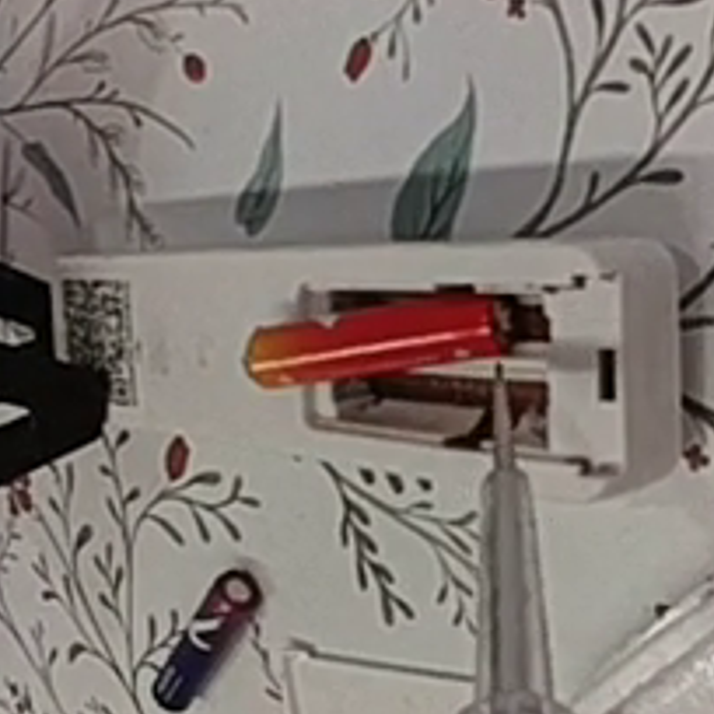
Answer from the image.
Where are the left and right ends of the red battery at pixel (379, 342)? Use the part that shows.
(246, 368) and (512, 316)

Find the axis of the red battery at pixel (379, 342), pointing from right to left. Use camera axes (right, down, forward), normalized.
x=-0.87, y=0.16, z=0.47

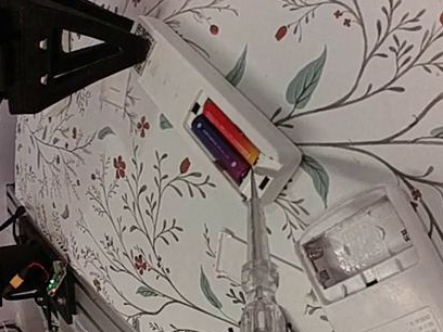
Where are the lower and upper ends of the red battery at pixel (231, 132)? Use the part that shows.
(258, 160) and (204, 103)

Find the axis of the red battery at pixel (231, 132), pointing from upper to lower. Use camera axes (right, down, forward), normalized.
x=0.57, y=0.66, z=-0.49

